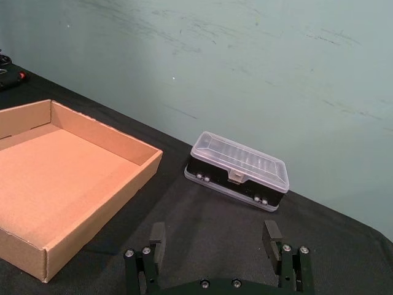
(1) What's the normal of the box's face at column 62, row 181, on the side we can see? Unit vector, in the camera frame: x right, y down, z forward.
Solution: [0.31, -0.84, -0.45]
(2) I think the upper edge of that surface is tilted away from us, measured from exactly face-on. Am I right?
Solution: yep
